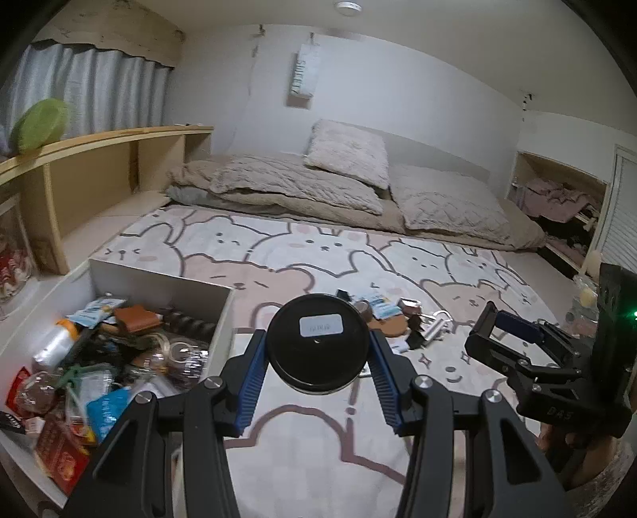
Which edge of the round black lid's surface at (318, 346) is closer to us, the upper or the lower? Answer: the lower edge
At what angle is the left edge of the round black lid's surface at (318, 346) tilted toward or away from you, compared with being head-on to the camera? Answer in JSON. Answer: {"direction": "none", "degrees": 0}
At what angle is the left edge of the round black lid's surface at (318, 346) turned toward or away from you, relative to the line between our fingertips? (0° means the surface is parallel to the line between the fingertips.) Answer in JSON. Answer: {"direction": "away", "degrees": 1}
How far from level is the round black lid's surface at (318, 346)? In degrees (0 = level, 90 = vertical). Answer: 29°
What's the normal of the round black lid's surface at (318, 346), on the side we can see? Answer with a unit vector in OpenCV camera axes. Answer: x=0.01, y=-0.56, z=-0.83
